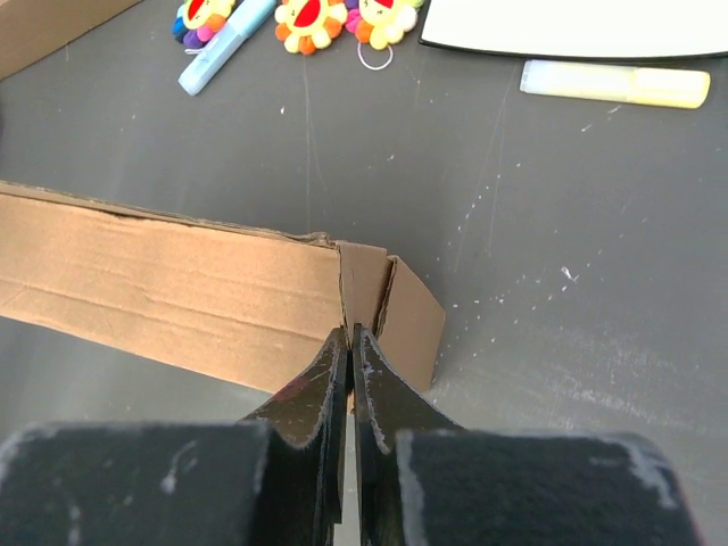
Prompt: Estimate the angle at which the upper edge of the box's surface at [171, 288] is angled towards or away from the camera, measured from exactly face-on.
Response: away from the camera by 11°

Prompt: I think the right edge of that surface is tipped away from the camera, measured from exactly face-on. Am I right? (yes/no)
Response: no

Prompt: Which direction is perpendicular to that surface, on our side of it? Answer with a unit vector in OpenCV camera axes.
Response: [-0.28, -0.17, -0.94]

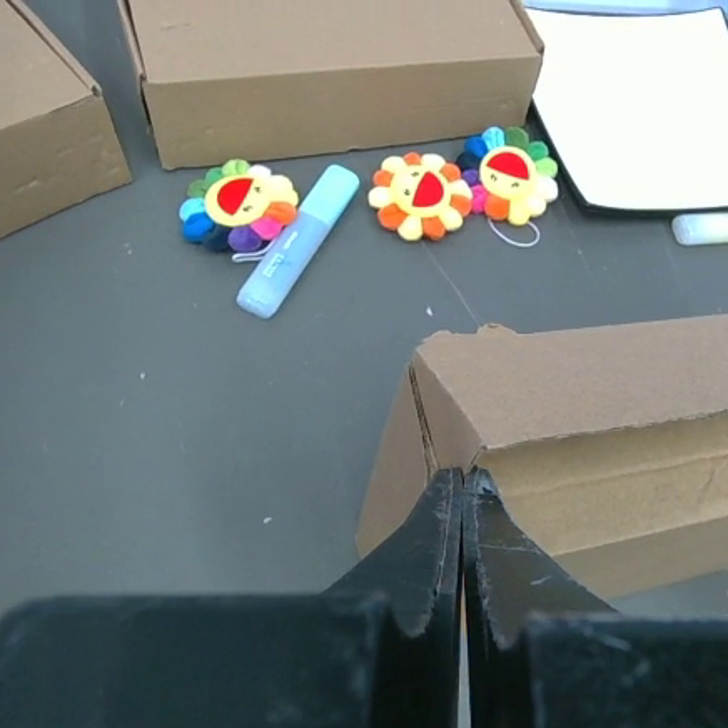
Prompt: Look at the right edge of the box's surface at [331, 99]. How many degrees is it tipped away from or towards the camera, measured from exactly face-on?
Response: away from the camera by 17°

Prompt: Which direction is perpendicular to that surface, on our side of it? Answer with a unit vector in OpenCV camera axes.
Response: [0.29, 0.79, -0.54]

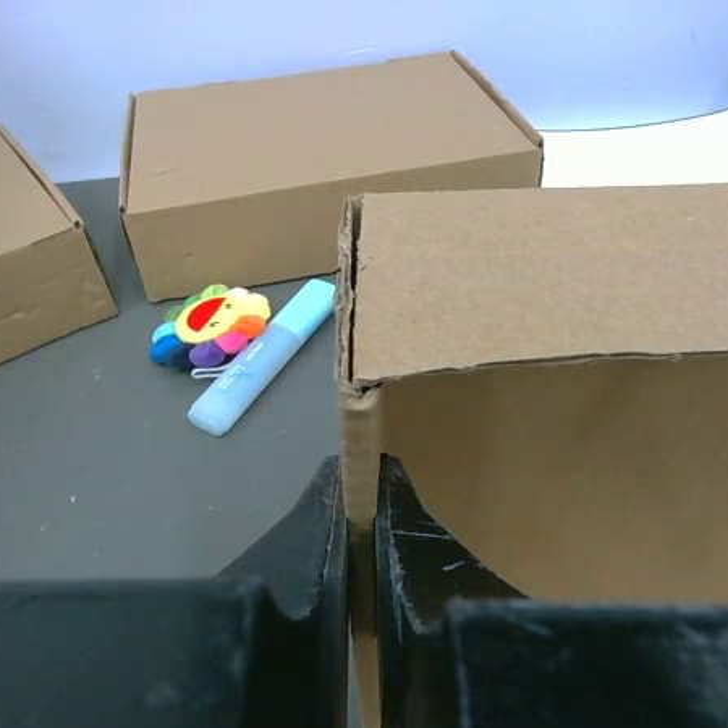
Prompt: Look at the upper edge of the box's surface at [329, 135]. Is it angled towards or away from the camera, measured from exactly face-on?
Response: away from the camera

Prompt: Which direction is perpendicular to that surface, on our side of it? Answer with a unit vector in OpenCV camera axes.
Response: [-0.04, -0.71, -0.70]

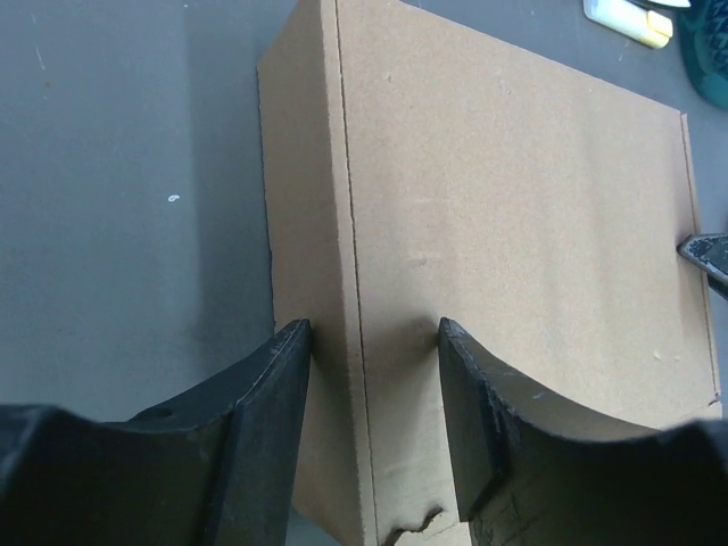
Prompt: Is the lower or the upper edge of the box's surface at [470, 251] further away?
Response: the upper edge

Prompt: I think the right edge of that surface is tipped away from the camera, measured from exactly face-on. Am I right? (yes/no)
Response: yes

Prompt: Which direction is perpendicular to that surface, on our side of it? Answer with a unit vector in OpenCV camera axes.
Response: [0.53, -0.10, -0.84]

